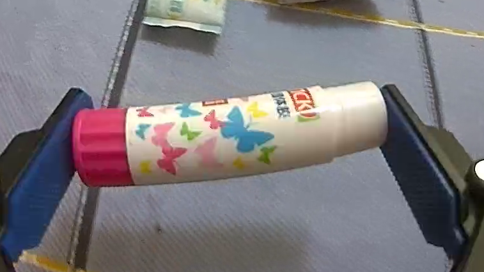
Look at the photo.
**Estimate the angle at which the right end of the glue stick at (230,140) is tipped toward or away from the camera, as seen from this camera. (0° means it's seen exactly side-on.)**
4 deg away from the camera

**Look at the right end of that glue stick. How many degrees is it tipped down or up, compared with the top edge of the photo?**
7 deg up

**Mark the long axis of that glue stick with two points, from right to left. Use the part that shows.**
(386,111) and (72,151)

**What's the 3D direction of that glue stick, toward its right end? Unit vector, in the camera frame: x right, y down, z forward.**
[0.99, -0.14, 0.08]

